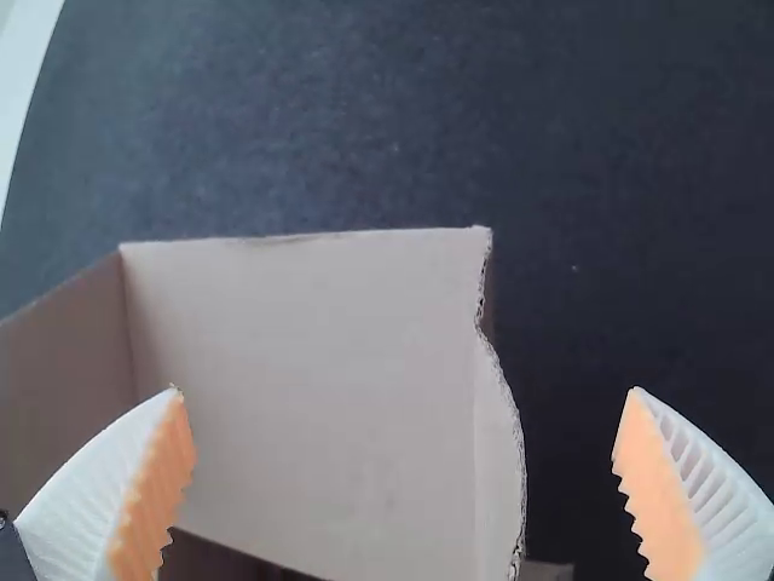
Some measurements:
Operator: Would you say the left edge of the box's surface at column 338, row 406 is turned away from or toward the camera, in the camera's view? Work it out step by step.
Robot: Normal (right, down, forward): [-0.49, 0.12, -0.87]
Result: away from the camera
